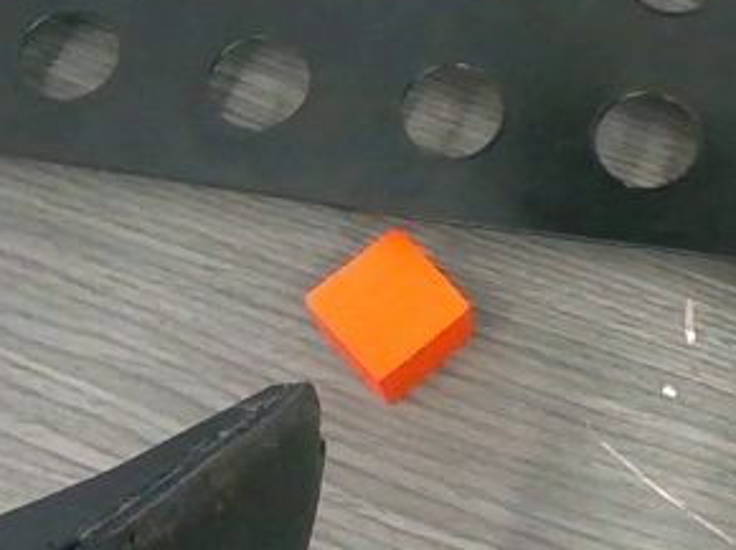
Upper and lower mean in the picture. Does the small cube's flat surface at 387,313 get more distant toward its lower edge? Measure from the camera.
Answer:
no
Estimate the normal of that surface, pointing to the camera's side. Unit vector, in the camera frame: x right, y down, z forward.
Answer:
(-0.10, -0.27, -0.96)
